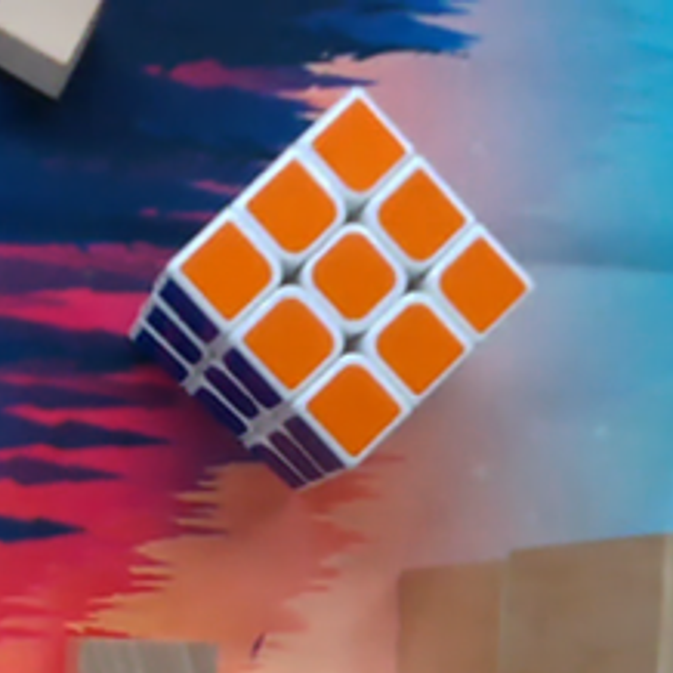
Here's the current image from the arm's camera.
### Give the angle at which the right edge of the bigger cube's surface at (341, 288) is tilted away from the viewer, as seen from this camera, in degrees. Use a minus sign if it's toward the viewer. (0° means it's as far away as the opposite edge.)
17

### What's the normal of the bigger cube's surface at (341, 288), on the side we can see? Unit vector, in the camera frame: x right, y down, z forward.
x=0.28, y=-0.19, z=-0.94

